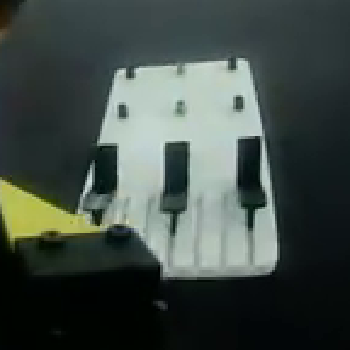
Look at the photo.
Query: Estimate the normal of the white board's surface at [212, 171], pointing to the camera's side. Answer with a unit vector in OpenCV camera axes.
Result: [-0.03, -0.77, -0.64]
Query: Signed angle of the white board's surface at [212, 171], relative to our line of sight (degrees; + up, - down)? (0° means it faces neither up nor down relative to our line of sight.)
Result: 51
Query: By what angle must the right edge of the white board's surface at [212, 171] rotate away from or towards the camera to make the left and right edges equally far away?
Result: 0 degrees.
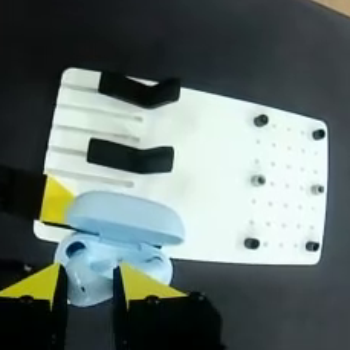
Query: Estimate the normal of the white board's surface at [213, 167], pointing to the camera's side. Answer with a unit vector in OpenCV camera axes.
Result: [0.28, -0.11, -0.95]
